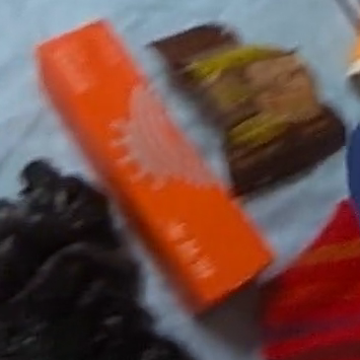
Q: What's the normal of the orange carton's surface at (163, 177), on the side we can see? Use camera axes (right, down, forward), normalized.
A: [0.16, -0.37, -0.91]
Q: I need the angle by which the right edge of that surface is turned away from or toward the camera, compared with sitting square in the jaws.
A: away by 7 deg
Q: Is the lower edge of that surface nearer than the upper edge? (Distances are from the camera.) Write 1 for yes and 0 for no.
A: 1
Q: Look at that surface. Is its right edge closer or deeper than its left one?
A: deeper
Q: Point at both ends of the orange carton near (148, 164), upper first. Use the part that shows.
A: (60, 31) and (240, 292)
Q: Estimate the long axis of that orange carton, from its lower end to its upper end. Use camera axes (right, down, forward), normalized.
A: [-0.56, -0.80, 0.23]
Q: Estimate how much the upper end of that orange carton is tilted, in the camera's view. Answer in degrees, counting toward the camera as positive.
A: -17
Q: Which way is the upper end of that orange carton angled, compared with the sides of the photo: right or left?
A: left
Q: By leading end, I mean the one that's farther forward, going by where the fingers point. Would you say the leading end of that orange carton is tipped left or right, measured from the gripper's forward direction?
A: left
